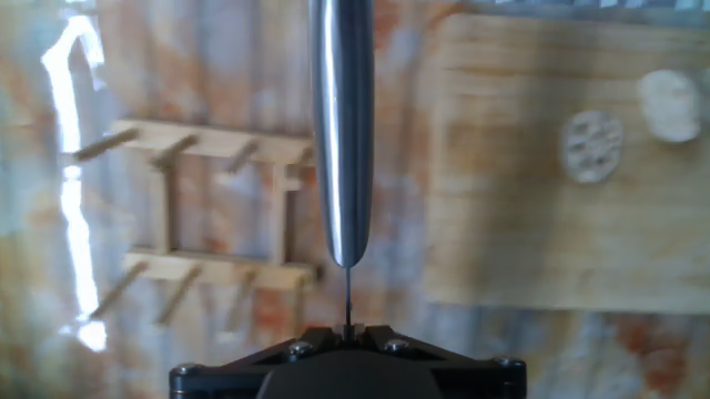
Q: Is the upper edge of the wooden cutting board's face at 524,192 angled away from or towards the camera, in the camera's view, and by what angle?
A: towards by 18 deg
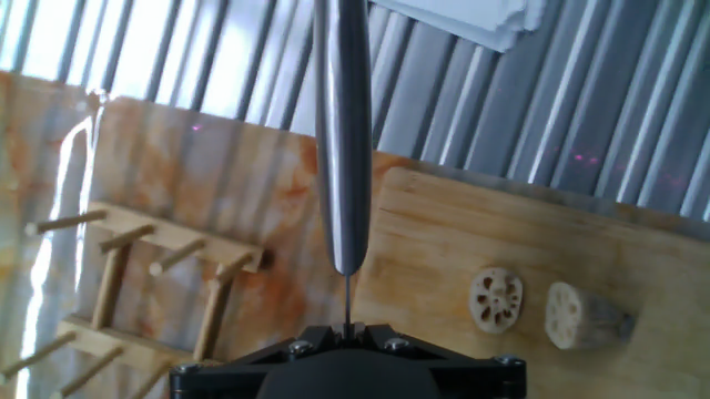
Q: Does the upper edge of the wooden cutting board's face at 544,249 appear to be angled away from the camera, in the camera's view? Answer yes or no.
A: no
